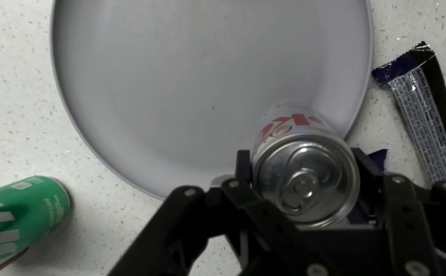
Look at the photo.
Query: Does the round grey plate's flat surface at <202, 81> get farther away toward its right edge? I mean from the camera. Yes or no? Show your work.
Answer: Normal (right, down, forward): [-0.17, 0.16, -0.97]
Result: no
